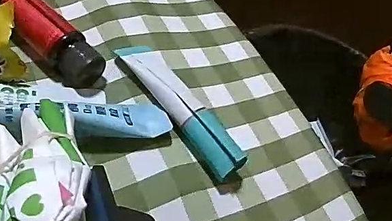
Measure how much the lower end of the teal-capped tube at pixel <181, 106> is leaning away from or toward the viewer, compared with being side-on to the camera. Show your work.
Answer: Ends: lower <233, 174>; upper <126, 40>
Axis, upper to lower (right, down, forward): (0.57, 0.68, -0.46)
Result: 30° toward
